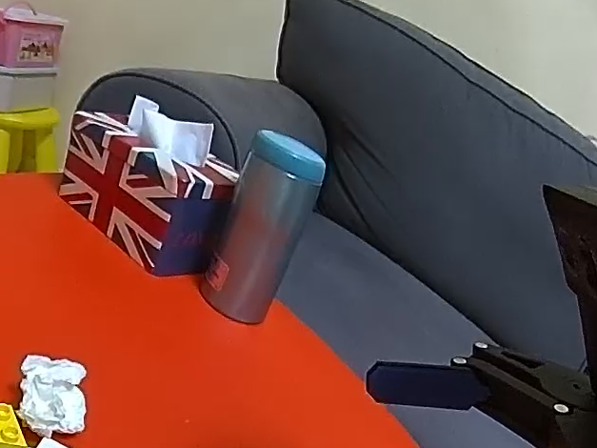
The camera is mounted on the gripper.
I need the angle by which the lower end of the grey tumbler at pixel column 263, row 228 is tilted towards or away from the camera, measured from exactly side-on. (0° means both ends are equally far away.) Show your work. Ends: lower column 227, row 316; upper column 295, row 139
Axis, upper to lower (right, down, forward): [-0.42, 0.87, 0.26]
Result: 18° away
